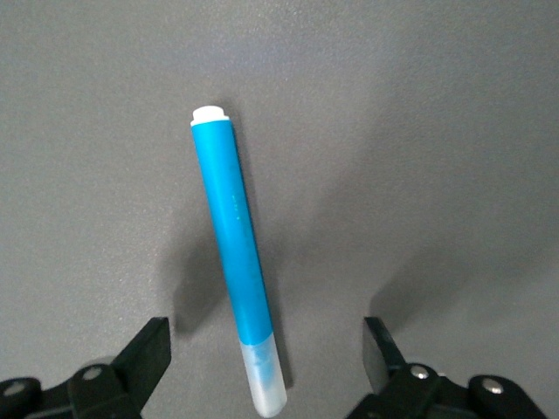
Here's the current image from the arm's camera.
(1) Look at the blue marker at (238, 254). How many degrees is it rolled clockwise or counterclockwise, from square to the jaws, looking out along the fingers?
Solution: counterclockwise by 10 deg
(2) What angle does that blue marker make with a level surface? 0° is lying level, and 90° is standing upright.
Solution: 1 deg
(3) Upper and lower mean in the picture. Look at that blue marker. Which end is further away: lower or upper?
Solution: lower
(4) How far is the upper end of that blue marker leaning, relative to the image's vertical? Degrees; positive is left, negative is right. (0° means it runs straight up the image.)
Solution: 13
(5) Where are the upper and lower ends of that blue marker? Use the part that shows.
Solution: (205, 106) and (275, 415)
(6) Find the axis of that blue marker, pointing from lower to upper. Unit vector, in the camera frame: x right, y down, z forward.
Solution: x=-0.19, y=-0.97, z=-0.17
